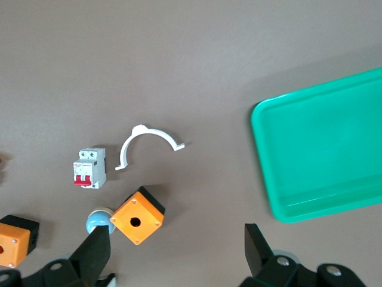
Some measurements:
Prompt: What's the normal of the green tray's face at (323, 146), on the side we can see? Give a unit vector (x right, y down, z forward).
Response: x=-0.04, y=0.21, z=-0.98

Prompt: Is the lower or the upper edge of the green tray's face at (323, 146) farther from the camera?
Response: lower

